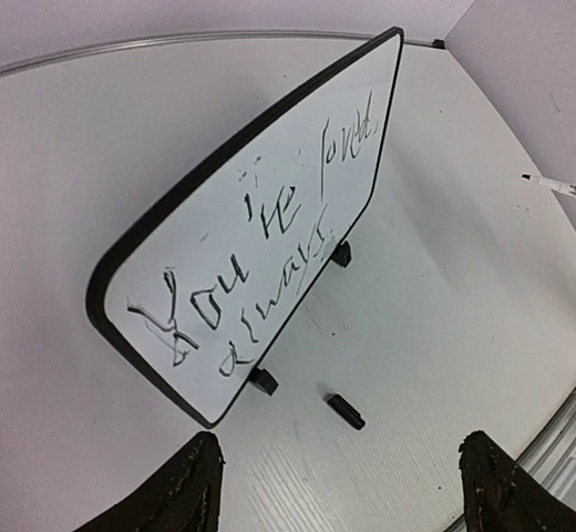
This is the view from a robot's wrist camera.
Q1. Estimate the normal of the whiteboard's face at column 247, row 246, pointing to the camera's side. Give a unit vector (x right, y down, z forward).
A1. x=0.85, y=0.41, z=-0.34

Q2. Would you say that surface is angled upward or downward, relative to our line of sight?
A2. down

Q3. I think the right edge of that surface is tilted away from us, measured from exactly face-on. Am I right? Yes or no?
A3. yes

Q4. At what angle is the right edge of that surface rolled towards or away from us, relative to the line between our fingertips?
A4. away by 63 deg

